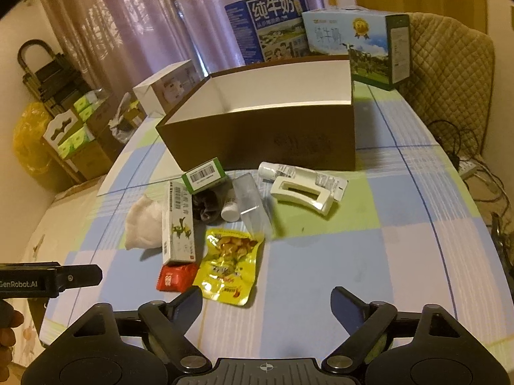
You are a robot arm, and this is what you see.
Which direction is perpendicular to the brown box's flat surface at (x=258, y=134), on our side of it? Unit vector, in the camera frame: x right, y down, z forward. (-0.28, 0.75, -0.60)
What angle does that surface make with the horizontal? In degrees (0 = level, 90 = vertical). 88°
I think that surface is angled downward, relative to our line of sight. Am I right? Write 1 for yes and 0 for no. 1
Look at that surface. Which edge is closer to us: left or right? the right edge
